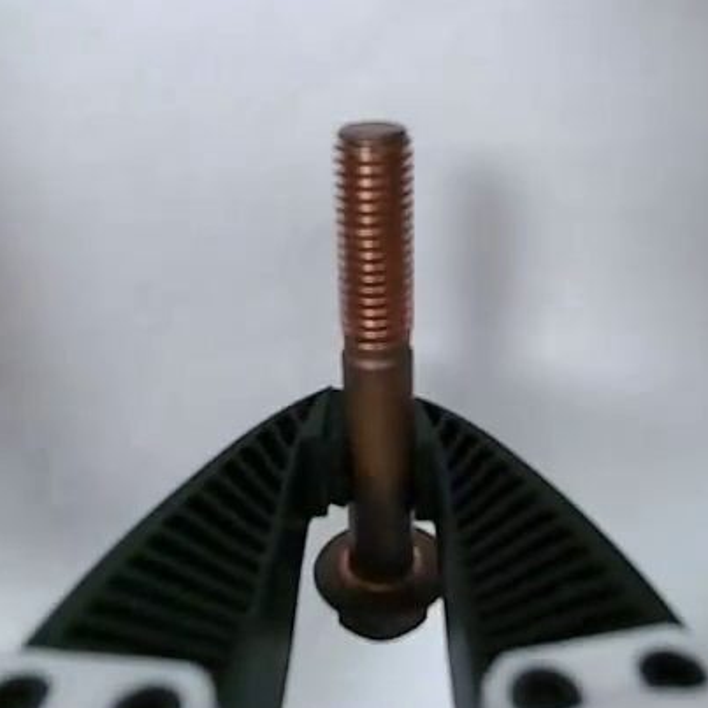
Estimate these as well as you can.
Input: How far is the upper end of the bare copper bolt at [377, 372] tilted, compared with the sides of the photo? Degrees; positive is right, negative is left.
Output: 0
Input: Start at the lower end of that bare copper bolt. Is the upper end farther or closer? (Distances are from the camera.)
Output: Closer
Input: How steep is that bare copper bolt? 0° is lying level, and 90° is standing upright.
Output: 5°
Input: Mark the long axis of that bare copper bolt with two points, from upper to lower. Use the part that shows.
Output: [376, 122] and [379, 637]
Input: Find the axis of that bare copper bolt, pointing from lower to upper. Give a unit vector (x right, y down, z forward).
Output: x=-0.02, y=-0.90, z=-0.44
